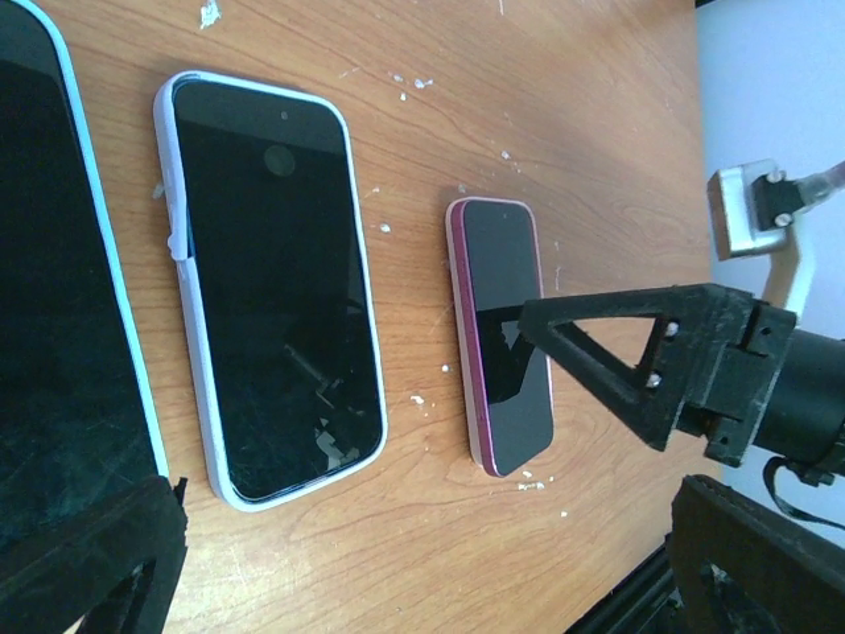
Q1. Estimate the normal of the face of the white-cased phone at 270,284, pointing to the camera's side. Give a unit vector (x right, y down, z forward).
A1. (0.72, -0.05, -0.69)

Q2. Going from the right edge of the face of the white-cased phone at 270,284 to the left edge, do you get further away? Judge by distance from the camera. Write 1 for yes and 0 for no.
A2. 0

